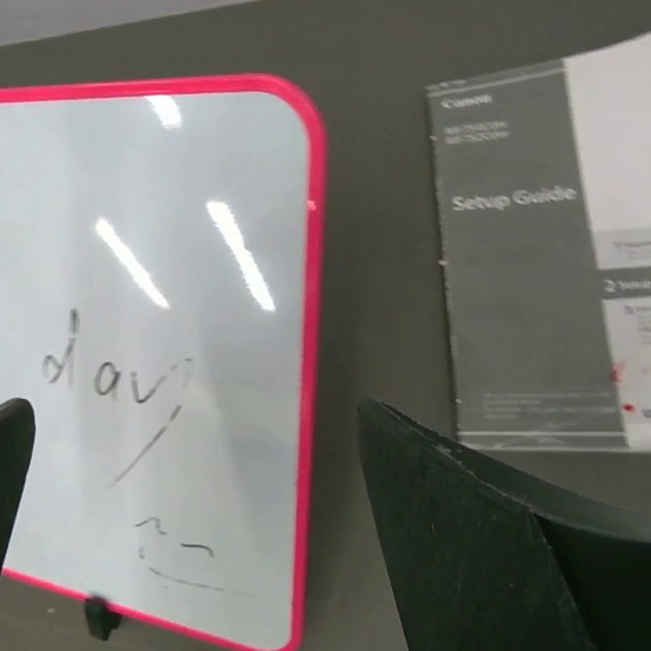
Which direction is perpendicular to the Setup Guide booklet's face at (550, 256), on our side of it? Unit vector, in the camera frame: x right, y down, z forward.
x=-0.13, y=-0.27, z=-0.95
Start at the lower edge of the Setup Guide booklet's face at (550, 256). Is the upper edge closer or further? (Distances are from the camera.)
Further.
